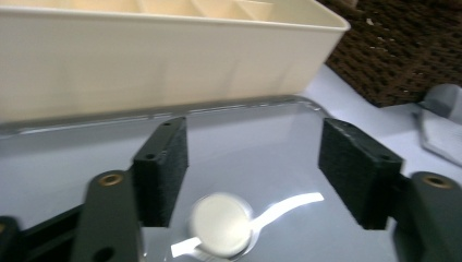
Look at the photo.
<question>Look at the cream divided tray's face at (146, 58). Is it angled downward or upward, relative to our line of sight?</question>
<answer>downward</answer>
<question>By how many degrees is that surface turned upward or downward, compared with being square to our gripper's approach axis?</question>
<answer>downward by 36 degrees</answer>
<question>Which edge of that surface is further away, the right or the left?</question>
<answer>the right edge</answer>
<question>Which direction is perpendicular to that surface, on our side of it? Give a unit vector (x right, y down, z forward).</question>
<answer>[0.38, 0.76, -0.53]</answer>
